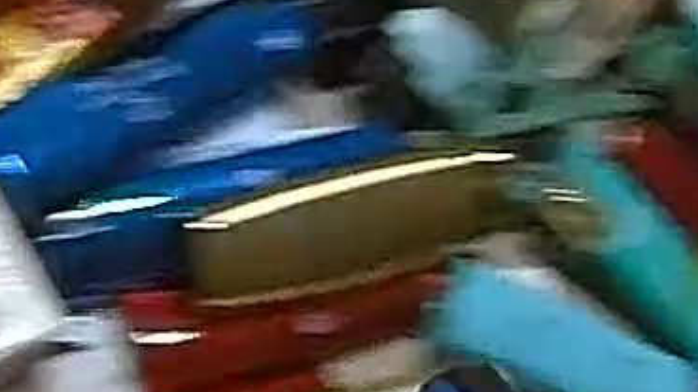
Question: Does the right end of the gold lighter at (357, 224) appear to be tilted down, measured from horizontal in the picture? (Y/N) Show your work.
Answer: Ends: right (524, 171); left (187, 272)
Result: N

